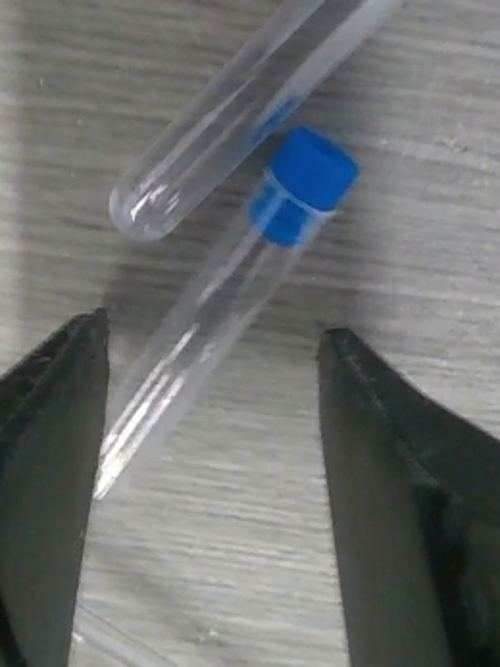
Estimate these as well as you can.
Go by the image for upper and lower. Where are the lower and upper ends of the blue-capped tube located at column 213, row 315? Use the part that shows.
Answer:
column 88, row 494 and column 333, row 143
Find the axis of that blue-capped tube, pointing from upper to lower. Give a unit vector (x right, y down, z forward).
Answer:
(-0.52, 0.71, 0.48)
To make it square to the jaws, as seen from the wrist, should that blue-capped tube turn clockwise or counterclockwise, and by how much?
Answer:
turn it 32 degrees CCW
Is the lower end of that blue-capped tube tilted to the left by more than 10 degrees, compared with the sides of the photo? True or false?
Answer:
true
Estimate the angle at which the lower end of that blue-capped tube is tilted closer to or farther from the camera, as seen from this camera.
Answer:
31 degrees farther
